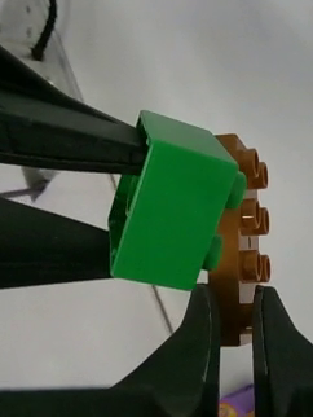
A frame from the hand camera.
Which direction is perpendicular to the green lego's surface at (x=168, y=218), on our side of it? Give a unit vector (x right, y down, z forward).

[0.09, 0.34, -0.93]

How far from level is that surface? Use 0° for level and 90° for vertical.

57°

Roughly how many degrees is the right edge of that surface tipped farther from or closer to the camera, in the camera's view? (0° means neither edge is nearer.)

7° farther

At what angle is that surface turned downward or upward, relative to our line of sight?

21° down

